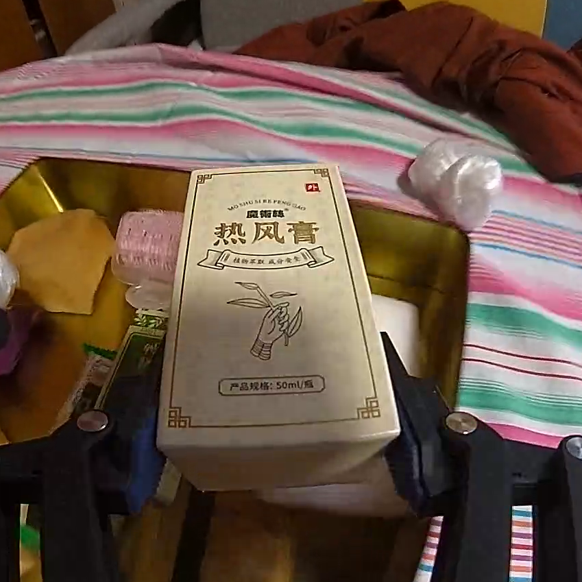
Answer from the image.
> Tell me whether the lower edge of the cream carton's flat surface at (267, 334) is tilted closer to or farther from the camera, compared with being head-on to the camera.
closer
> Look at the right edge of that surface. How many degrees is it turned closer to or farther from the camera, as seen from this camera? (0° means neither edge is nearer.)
5° closer
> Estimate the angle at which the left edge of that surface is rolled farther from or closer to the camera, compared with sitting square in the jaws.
4° farther
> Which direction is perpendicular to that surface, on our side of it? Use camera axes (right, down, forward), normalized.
(-0.04, -0.61, -0.79)
